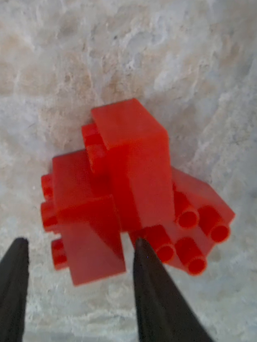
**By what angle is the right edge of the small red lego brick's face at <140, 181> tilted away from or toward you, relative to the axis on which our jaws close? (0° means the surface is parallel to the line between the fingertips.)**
6 deg away from me

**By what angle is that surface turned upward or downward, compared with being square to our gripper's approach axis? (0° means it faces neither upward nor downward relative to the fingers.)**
7 deg upward

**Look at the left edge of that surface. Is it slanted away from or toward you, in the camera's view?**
toward me

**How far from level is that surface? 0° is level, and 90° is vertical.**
3 deg

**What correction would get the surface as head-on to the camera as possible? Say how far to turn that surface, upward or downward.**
turn it 37 deg upward

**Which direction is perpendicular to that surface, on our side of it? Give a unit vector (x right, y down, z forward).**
[0.23, 0.55, -0.80]

